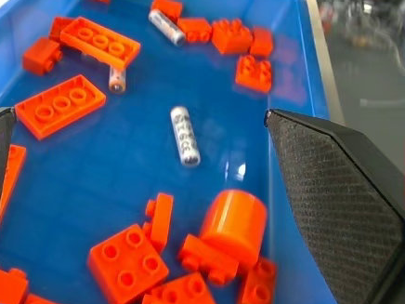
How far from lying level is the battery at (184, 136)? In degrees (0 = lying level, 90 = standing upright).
2°.
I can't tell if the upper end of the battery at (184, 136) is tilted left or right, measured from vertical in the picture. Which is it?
Left.
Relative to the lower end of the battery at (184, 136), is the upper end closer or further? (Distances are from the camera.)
Further.
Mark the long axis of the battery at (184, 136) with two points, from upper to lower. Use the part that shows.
(176, 106) and (192, 166)
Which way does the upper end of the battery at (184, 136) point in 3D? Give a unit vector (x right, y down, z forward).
[-0.22, -0.82, 0.52]
